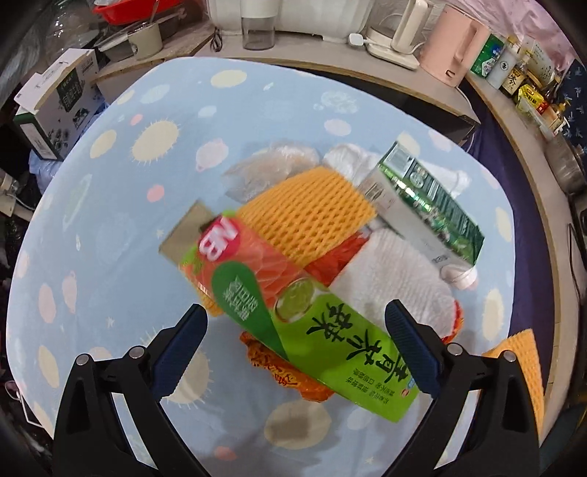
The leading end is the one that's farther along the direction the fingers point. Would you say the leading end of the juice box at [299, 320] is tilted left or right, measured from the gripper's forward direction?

Left.

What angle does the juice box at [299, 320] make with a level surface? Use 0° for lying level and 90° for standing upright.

0 deg.

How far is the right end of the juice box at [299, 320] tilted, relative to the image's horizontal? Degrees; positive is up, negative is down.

-37

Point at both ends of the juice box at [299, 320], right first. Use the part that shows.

[416, 398] and [191, 227]

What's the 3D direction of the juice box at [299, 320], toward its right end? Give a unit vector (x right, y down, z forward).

(0.78, 0.61, -0.14)

